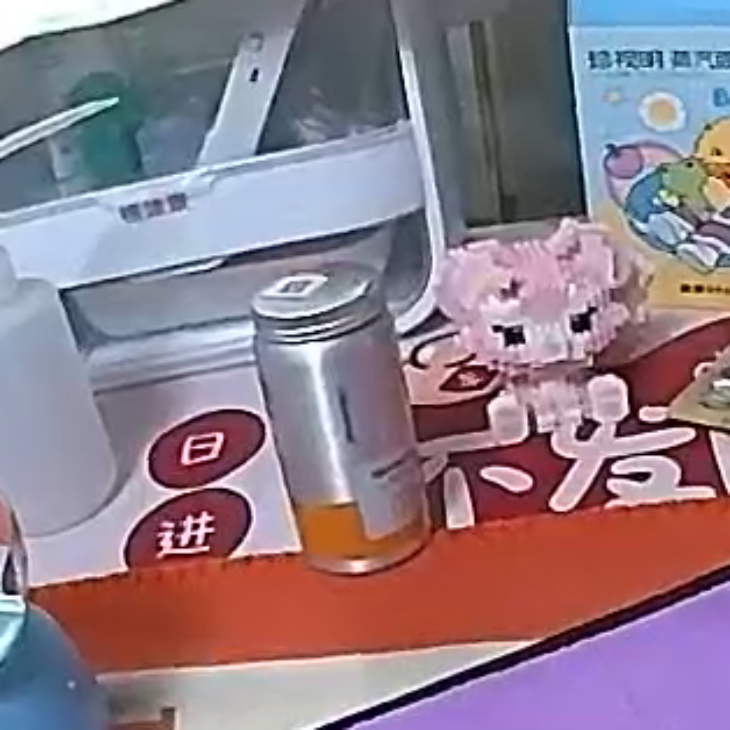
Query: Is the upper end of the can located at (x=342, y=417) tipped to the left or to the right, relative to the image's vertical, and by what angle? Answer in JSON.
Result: {"direction": "left", "degrees": 10}
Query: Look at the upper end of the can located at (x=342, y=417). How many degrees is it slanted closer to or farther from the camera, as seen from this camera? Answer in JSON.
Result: {"direction": "closer", "degrees": 23}
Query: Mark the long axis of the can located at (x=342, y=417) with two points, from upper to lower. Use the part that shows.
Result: (x=315, y=265) and (x=371, y=571)
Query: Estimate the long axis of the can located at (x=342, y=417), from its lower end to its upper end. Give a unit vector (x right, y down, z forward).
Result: [-0.16, -0.92, -0.36]
